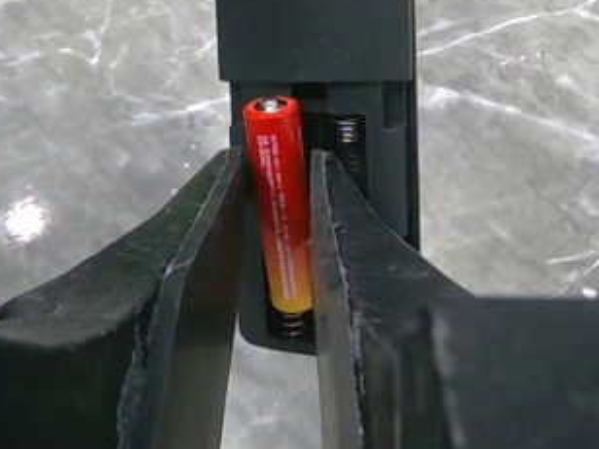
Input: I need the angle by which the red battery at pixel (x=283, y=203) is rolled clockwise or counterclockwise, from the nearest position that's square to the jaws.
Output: counterclockwise by 7 degrees
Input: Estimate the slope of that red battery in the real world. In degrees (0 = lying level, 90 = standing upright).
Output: 42 degrees
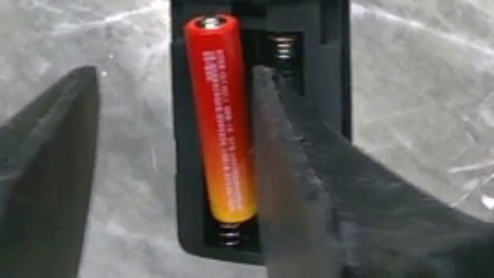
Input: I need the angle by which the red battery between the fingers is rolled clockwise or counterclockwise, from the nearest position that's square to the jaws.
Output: counterclockwise by 9 degrees
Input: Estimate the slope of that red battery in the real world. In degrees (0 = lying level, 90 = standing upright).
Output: 33 degrees
